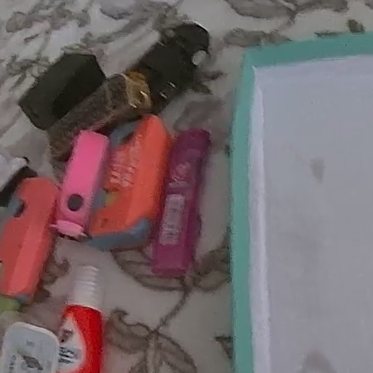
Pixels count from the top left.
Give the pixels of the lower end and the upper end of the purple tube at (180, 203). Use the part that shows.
(171, 279) and (193, 127)

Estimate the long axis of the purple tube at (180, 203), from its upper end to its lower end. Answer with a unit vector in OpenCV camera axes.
[-0.12, 0.86, -0.49]

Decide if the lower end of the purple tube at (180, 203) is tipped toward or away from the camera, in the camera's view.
toward

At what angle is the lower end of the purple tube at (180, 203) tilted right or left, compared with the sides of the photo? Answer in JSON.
{"direction": "left", "degrees": 8}

